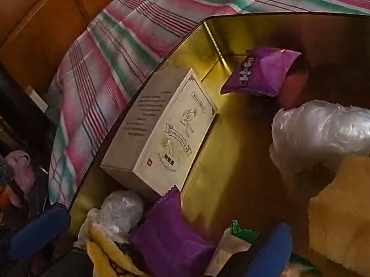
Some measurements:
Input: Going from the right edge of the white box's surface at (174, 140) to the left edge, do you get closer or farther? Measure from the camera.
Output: closer
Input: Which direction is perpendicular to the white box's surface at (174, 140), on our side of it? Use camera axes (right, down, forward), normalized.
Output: (0.69, 0.04, -0.72)
